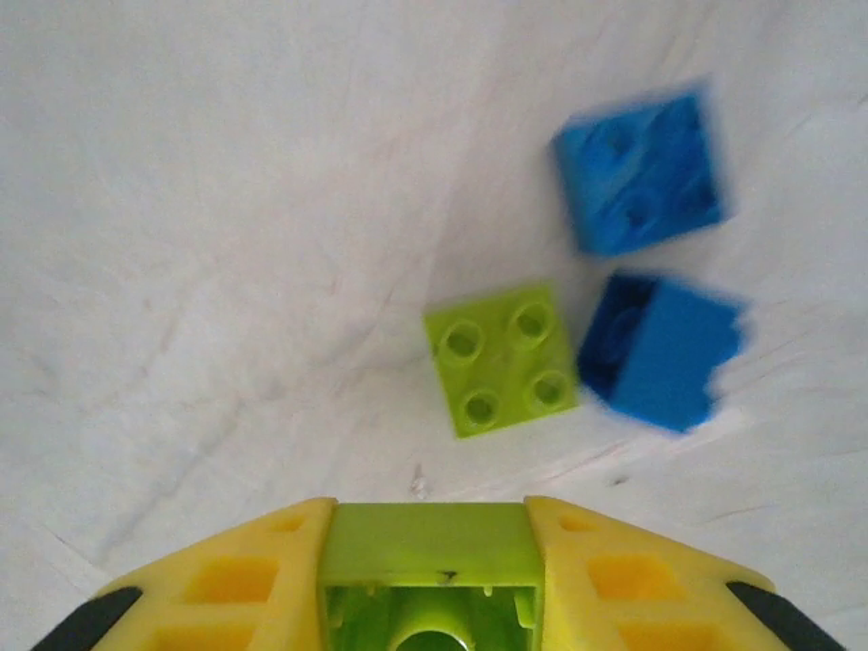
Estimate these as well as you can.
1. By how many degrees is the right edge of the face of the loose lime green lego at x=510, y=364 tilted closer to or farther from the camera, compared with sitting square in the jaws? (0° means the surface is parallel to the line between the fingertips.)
2 deg closer.
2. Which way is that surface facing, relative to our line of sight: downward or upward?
Down.
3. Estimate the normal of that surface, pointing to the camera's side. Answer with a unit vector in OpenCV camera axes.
x=-0.02, y=0.19, z=-0.98
